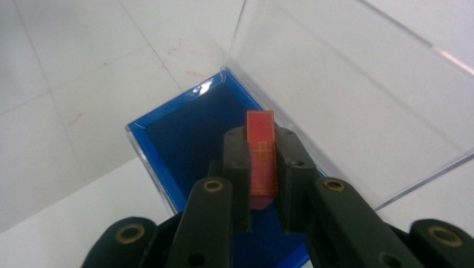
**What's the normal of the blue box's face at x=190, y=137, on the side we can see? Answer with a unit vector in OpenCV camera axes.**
[-0.02, -0.44, -0.90]

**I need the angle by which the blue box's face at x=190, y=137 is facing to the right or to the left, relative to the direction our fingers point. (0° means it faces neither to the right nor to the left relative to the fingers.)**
To the left by 3°

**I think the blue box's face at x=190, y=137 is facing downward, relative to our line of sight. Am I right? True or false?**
False

